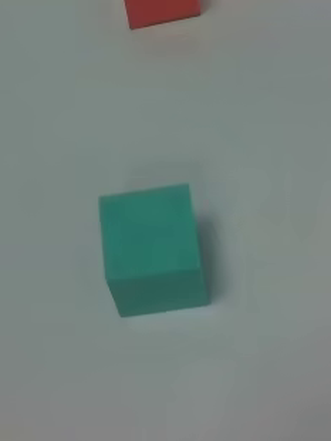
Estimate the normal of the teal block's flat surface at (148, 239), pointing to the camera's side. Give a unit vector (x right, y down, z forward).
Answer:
(-0.11, -0.52, -0.85)
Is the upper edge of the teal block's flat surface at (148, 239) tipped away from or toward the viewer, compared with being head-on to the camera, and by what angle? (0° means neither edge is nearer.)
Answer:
30 degrees away
